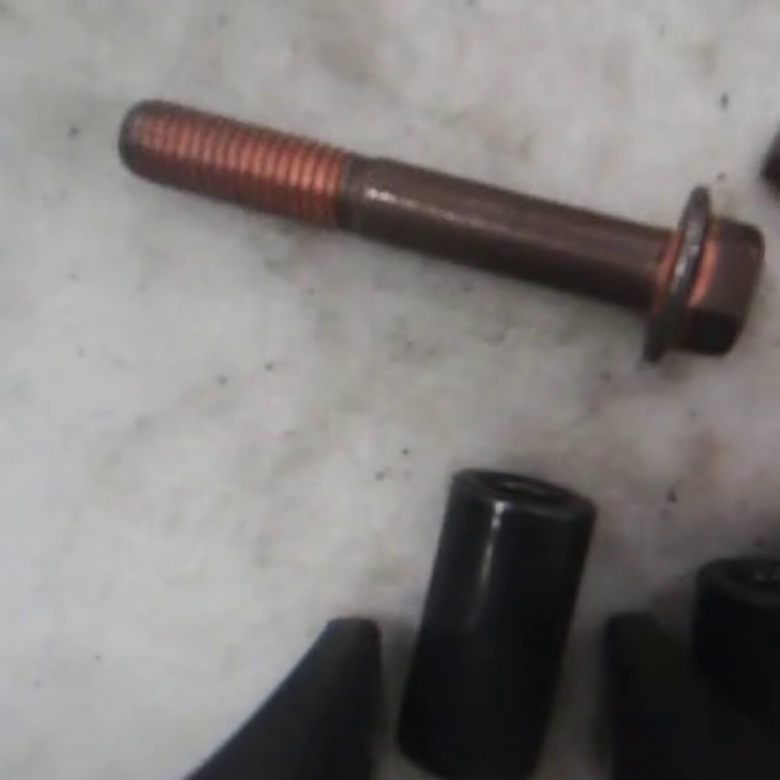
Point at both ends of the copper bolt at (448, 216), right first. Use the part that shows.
(752, 295) and (121, 128)

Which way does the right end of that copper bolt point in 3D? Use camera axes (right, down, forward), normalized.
(0.95, 0.26, -0.18)

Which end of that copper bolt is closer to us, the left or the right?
right

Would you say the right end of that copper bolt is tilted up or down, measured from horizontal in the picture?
down

